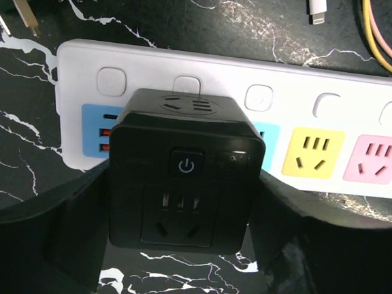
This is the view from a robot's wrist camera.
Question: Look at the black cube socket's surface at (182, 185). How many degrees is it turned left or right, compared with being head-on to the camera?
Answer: 1 deg right

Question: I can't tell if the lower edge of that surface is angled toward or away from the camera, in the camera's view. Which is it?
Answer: Away from the camera

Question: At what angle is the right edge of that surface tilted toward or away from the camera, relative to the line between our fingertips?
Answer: 1 deg away from the camera

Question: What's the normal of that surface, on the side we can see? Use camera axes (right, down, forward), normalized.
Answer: (0.06, 0.42, -0.91)

